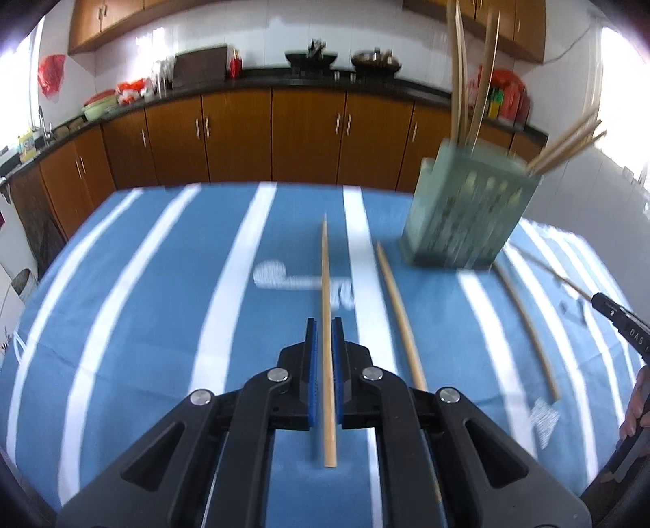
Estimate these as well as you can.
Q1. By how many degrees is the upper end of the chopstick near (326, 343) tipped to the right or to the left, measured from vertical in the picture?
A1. Left by 1 degree.

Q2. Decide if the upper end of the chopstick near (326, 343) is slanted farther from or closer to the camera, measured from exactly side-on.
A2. Farther.

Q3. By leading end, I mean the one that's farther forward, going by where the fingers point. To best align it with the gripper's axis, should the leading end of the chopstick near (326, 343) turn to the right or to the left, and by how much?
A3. 0 degrees.

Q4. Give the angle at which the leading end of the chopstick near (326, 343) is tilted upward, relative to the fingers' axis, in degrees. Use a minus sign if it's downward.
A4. 28

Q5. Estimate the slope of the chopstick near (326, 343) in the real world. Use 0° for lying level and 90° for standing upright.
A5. 1 degree.

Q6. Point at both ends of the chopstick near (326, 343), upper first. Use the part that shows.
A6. (324, 216) and (329, 467)

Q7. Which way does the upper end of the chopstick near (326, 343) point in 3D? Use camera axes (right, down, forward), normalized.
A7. (-0.01, -0.68, 0.73)

